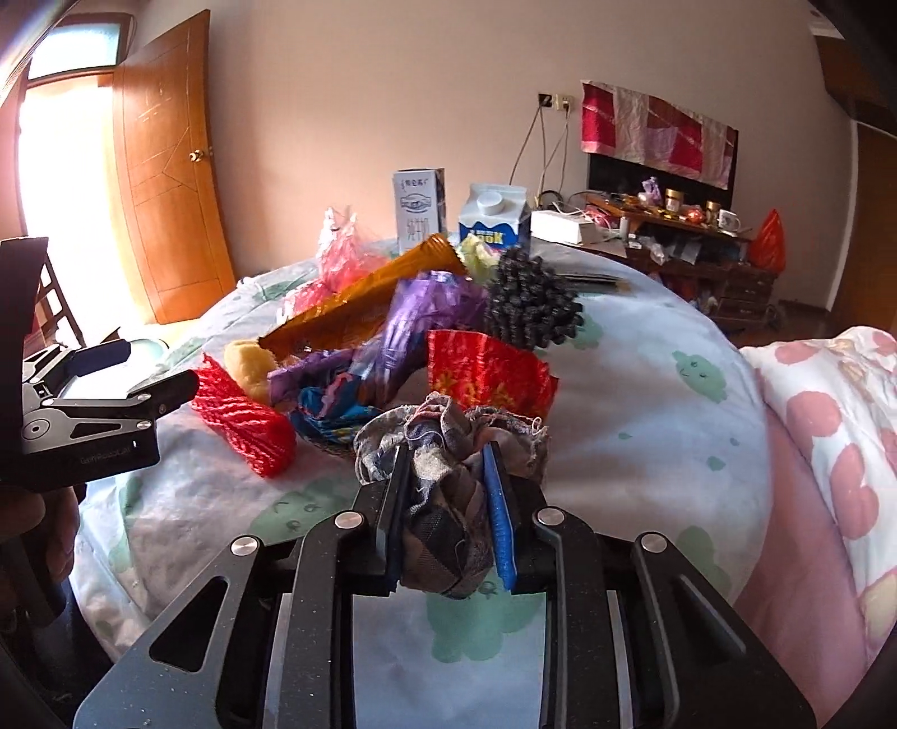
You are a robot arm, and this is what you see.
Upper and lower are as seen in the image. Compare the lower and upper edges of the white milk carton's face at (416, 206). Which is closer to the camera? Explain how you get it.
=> Normal (right, down, forward): [-0.27, 0.57, -0.78]
Result: Upper.
